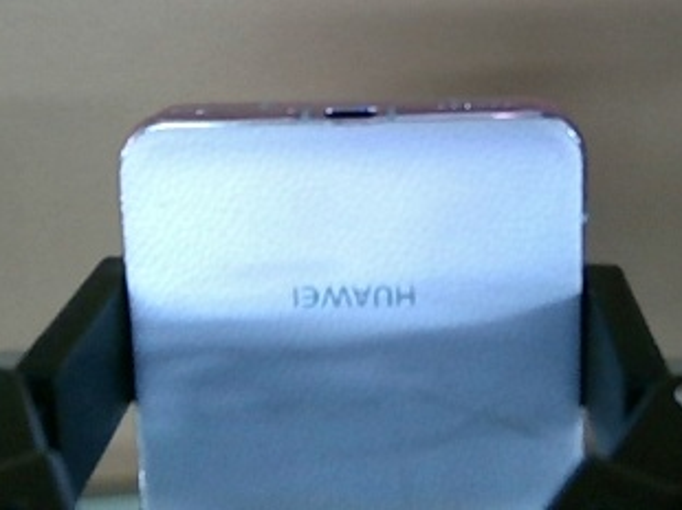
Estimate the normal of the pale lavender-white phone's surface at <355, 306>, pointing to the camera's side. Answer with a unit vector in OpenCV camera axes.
(-0.10, 0.37, -0.92)

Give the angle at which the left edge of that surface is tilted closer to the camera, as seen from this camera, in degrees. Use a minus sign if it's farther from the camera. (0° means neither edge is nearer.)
-5

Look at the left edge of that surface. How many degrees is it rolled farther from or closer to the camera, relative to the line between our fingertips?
1° farther.

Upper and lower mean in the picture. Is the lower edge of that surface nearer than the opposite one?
Nope.

